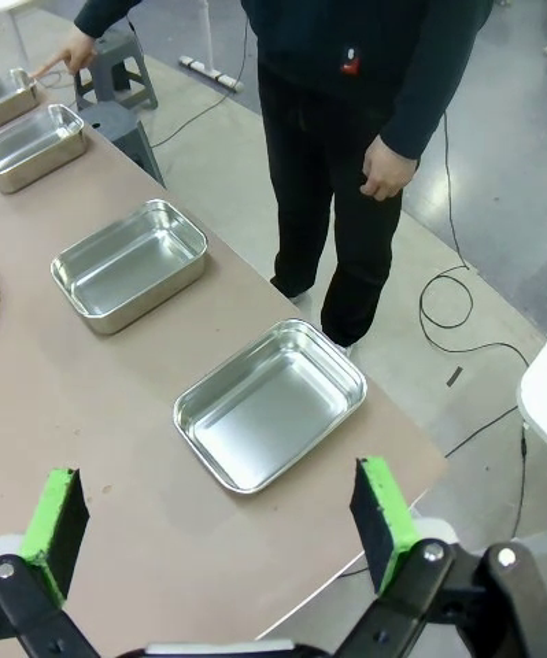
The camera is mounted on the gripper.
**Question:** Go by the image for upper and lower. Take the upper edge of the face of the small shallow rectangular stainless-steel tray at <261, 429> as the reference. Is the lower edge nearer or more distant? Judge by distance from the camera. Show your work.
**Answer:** Normal (right, down, forward): [0.04, -0.52, -0.85]
Result: nearer

